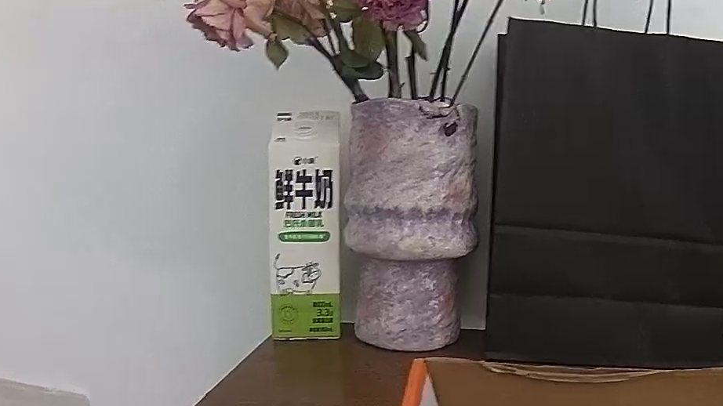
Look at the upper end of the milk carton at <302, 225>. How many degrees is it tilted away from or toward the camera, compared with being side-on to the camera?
toward by 6 degrees
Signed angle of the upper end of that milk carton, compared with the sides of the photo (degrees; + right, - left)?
0
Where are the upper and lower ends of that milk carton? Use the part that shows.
<303, 111> and <305, 339>
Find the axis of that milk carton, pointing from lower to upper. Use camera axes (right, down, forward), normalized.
x=0.00, y=-1.00, z=-0.06
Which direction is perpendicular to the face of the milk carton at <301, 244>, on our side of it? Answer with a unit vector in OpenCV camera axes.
x=0.03, y=0.07, z=-1.00
